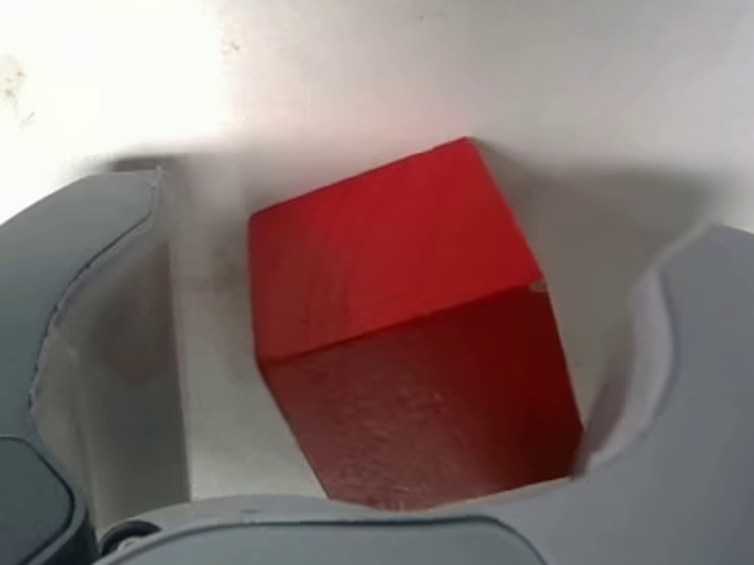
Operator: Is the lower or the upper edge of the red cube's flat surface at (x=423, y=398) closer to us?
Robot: The upper edge
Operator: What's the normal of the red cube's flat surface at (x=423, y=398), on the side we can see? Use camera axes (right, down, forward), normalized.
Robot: [0.14, 0.55, -0.83]
